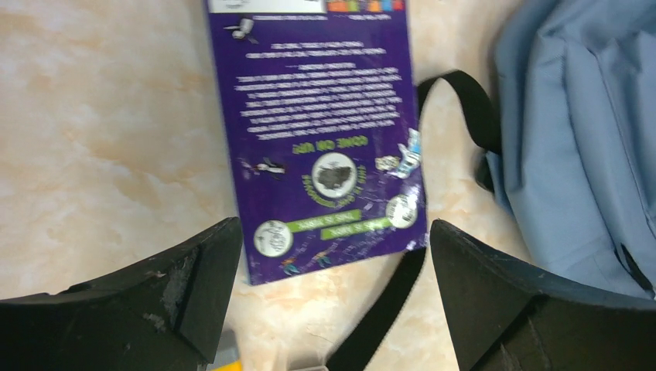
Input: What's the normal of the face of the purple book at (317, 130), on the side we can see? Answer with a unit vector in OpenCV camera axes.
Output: (0.31, 0.09, -0.95)
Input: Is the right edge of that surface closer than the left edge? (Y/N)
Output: N
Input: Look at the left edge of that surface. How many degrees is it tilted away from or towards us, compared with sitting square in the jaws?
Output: Towards by 19 deg.
